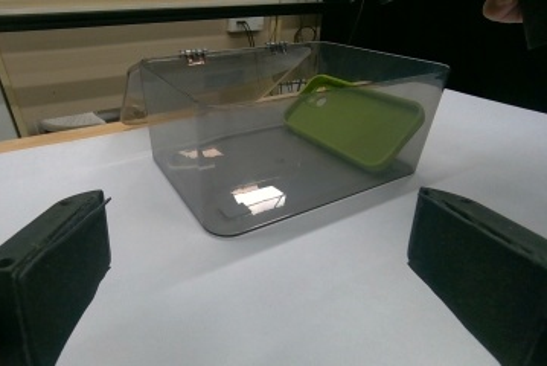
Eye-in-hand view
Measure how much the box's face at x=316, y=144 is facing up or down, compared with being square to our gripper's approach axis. 14 degrees down.
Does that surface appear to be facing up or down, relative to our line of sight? Down.
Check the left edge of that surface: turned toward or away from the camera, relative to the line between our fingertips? Toward.
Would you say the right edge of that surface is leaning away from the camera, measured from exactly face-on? Yes.
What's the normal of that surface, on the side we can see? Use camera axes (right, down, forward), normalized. (0.56, 0.46, -0.69)
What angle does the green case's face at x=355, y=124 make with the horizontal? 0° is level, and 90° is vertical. 89 degrees.
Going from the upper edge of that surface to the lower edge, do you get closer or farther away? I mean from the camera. Farther away.
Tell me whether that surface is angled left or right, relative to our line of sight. Right.
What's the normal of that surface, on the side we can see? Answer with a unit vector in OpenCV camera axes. (0.57, 0.46, -0.68)
